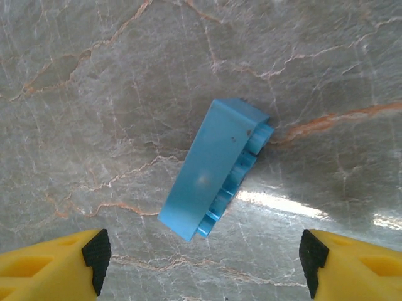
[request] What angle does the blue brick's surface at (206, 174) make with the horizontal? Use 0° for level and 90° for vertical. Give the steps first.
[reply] Normal (right, down, forward): (-0.41, 0.23, -0.88)
Up: (-0.41, 0.21, -0.89)
Result: 1°
